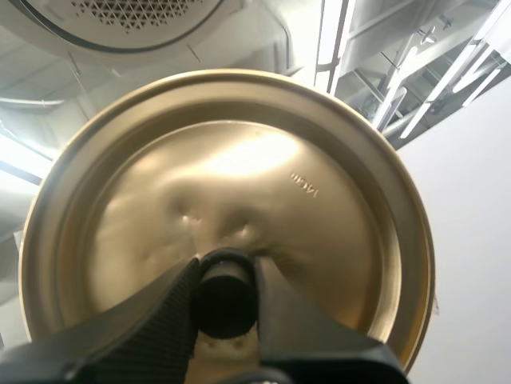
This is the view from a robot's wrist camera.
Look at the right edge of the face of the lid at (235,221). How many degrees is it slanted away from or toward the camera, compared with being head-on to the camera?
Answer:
toward by 5°
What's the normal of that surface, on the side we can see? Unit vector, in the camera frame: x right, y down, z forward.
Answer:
x=-0.02, y=0.01, z=-1.00
